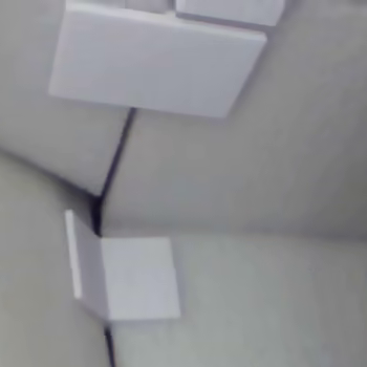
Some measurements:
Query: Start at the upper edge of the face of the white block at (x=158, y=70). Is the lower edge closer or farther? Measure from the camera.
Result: farther
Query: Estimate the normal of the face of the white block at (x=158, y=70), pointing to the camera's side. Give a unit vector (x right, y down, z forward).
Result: (0.06, 0.83, -0.56)
